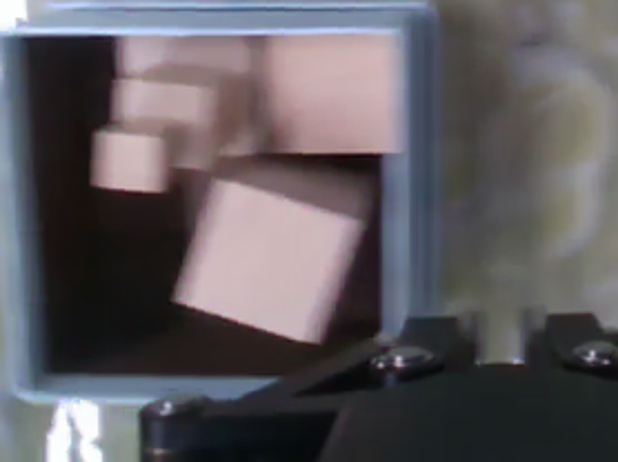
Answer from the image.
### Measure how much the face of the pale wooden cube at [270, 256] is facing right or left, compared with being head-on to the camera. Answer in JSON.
{"direction": "left", "degrees": 18}

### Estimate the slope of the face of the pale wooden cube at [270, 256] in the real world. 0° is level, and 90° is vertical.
3°

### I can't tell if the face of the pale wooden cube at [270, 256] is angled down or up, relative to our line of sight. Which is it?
down

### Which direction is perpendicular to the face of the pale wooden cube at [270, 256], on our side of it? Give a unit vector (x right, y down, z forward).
[-0.26, 0.36, -0.90]

